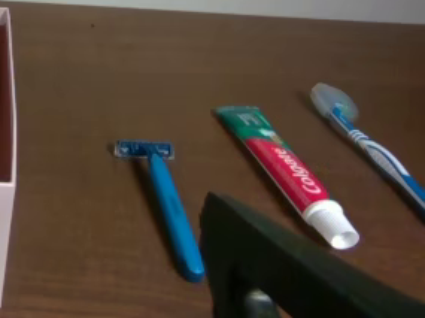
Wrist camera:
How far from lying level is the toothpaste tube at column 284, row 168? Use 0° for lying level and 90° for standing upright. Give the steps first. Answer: Ends: upper column 228, row 102; lower column 351, row 246
Axis, lower to upper (right, down, forward): (-0.34, -0.60, 0.72)
Up: (0.29, -0.76, -0.58)
Result: 3°.
